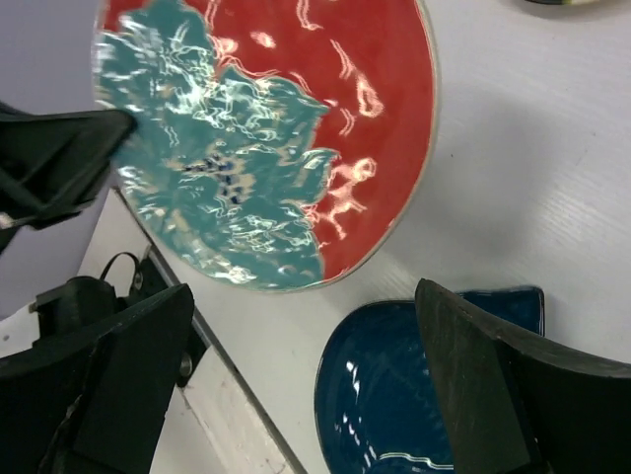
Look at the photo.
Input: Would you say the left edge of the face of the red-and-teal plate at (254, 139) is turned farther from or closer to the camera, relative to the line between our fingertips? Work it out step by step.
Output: Normal (right, down, forward): (-0.46, 0.21, -0.86)
Line between the fingertips: (1.00, -0.01, -0.01)
Result: Farther from the camera
